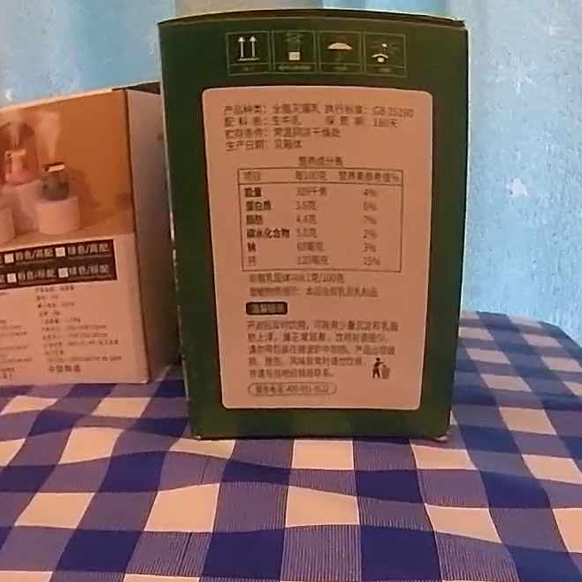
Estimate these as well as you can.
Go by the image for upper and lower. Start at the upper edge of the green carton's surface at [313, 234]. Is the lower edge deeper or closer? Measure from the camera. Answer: deeper
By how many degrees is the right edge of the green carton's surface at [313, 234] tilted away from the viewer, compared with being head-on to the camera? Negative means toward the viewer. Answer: 2
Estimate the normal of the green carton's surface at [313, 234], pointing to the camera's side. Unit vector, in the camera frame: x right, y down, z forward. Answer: x=0.01, y=0.23, z=-0.97
